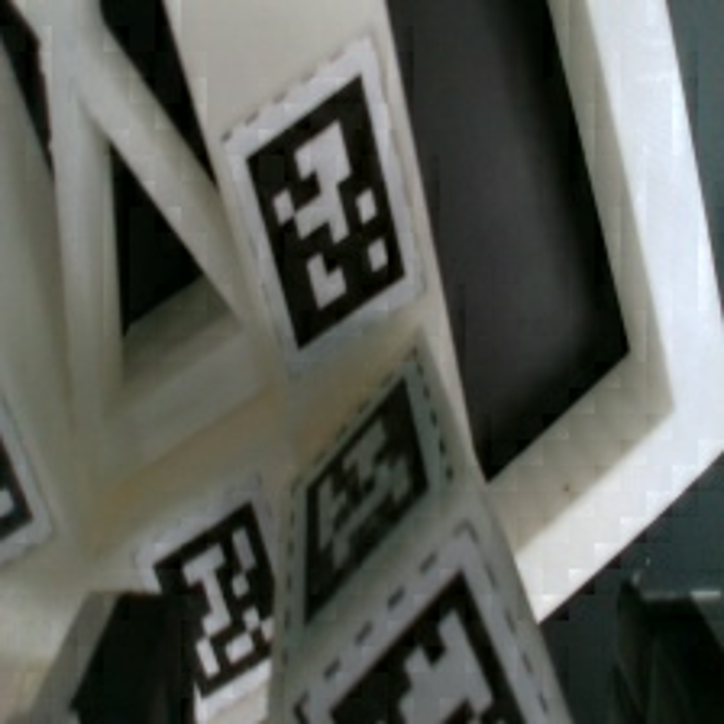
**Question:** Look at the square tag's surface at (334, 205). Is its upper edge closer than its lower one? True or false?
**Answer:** True

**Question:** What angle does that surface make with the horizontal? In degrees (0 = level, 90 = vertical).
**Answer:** 2°

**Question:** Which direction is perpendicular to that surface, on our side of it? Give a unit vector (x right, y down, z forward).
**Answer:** (0.07, 0.39, -0.92)

